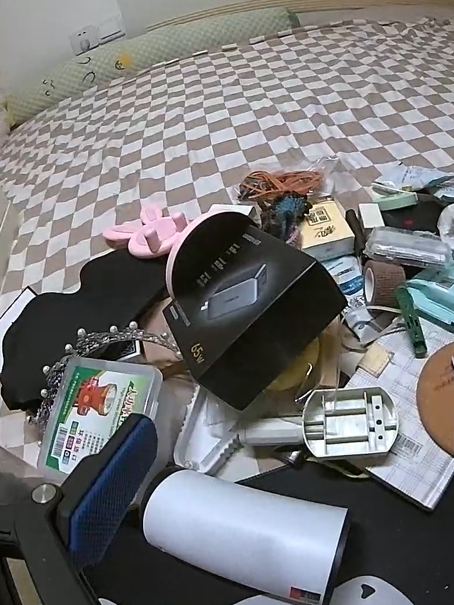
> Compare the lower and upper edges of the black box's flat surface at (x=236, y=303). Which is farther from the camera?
upper
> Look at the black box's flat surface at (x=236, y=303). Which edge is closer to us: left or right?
right
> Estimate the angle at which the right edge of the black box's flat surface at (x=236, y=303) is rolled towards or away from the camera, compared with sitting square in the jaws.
towards by 30 deg
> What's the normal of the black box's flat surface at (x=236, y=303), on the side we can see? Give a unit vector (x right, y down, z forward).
x=-0.61, y=-0.60, z=-0.52
